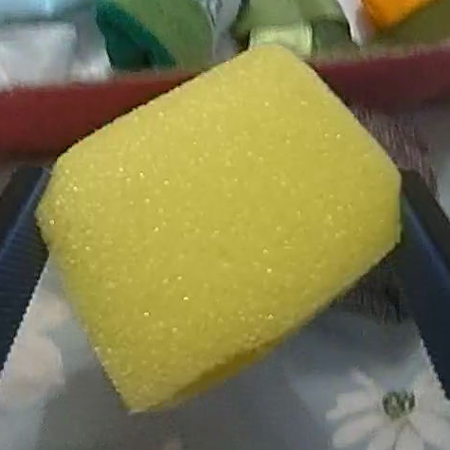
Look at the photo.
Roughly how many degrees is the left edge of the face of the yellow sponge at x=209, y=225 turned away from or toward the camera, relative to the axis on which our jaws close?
away by 1°
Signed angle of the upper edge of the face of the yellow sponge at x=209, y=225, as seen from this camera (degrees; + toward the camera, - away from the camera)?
-18
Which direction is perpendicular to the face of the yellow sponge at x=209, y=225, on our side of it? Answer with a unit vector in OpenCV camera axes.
x=0.01, y=-0.31, z=-0.95
